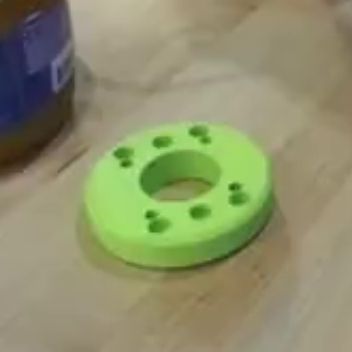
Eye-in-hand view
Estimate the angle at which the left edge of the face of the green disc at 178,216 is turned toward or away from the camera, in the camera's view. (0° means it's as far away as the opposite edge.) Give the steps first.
Normal (right, down, forward): x=-0.12, y=-0.74, z=-0.66
Result: 10 degrees away.
